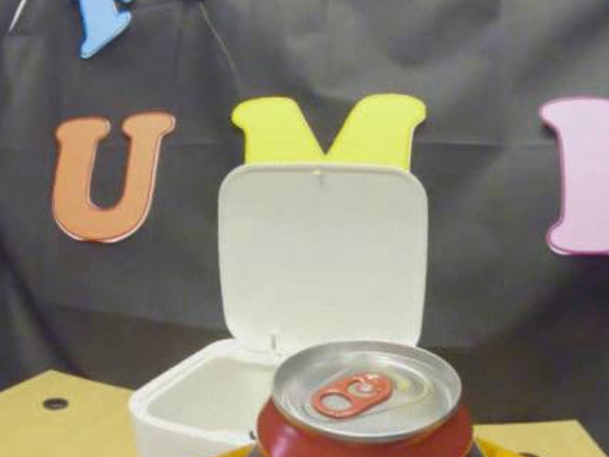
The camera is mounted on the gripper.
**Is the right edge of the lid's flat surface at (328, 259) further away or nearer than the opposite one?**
nearer

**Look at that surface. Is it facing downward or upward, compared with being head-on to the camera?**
down

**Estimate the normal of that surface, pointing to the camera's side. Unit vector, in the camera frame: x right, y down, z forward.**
x=-0.28, y=0.17, z=-0.94

